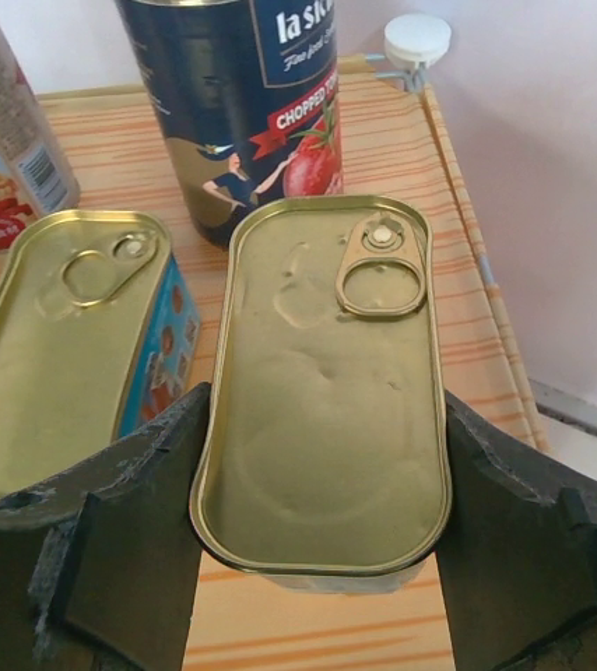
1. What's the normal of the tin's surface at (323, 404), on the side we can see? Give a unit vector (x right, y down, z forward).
(-0.15, -0.51, -0.85)
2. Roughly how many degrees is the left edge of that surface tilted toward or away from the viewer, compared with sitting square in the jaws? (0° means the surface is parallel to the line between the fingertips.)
6° away
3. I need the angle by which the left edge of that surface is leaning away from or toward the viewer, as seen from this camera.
7° away
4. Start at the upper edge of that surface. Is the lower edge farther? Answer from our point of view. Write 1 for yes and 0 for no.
0
